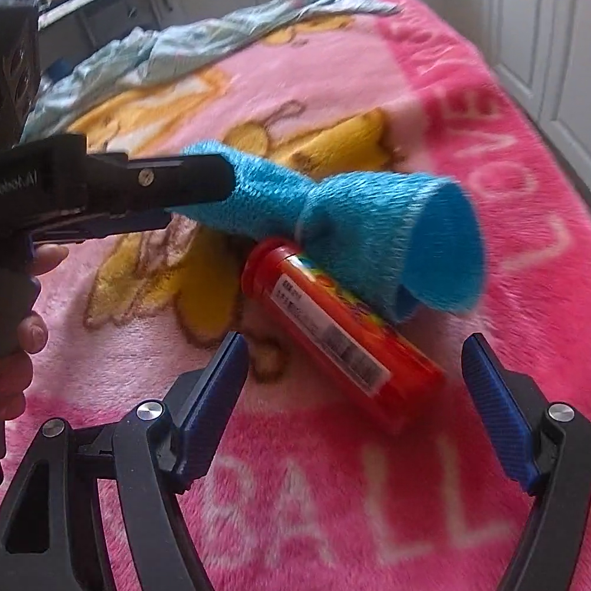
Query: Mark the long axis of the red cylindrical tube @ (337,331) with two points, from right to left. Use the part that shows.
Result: (426,406) and (251,252)
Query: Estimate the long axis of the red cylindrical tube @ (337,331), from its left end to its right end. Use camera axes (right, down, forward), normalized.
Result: (0.62, 0.58, -0.52)
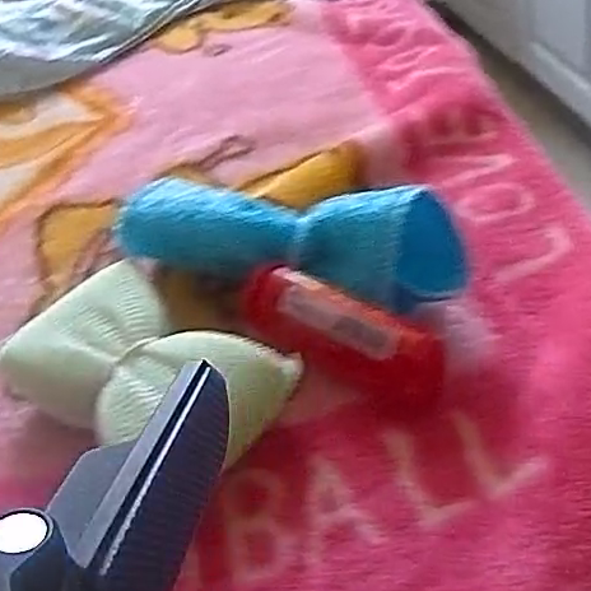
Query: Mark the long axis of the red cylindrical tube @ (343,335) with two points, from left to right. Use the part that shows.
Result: (244,285) and (444,383)
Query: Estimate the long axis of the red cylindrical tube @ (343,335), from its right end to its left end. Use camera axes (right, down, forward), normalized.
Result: (-0.76, -0.37, 0.54)
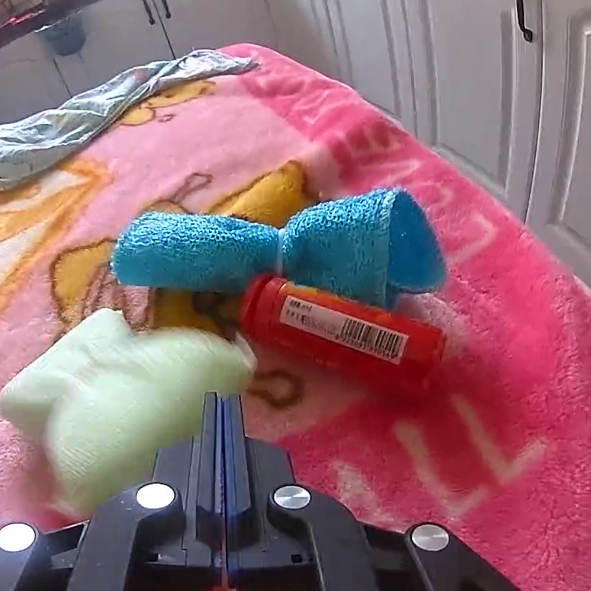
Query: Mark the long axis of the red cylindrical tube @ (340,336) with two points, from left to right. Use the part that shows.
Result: (242,301) and (436,371)
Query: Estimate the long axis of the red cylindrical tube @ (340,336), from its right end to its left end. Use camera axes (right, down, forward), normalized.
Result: (-0.87, -0.28, 0.41)
